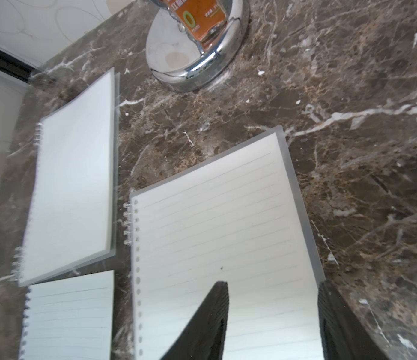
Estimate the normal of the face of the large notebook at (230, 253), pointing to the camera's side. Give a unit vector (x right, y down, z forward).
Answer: (-0.62, -0.23, -0.75)
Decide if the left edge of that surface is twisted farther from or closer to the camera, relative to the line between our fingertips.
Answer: farther
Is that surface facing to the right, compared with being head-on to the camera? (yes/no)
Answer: no
